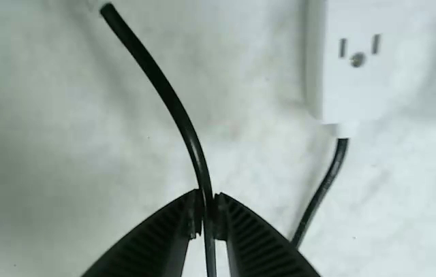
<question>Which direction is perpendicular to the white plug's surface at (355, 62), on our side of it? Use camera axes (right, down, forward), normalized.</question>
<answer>[0.04, 0.31, -0.95]</answer>
